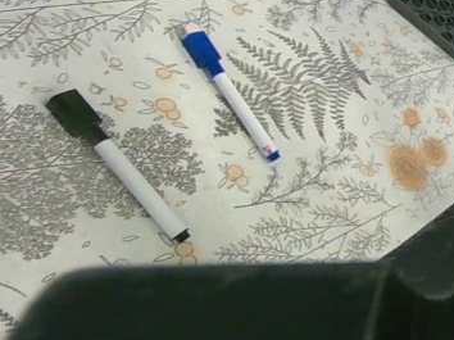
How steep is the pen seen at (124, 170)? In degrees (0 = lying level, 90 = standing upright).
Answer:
1 degree
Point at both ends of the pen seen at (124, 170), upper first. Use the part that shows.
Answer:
(57, 94) and (185, 239)
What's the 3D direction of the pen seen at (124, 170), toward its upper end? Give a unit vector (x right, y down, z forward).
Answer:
(-0.60, -0.80, 0.07)
